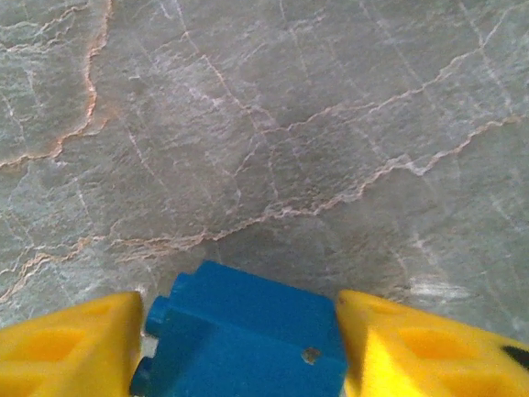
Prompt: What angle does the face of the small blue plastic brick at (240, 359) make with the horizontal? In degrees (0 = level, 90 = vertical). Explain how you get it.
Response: Normal (right, down, forward): (-0.03, 0.02, -1.00)
Up: (-0.09, 0.12, -0.99)
Result: 7 deg

